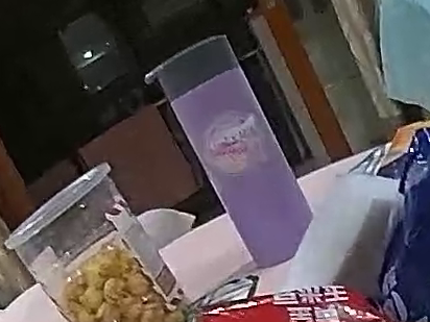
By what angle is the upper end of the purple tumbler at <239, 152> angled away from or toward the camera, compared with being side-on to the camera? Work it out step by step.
Ends: upper <193, 46>; lower <289, 259>
Axis, lower to upper (right, down, forward): (-0.44, -0.90, -0.04)
Result: Toward the camera by 3°.
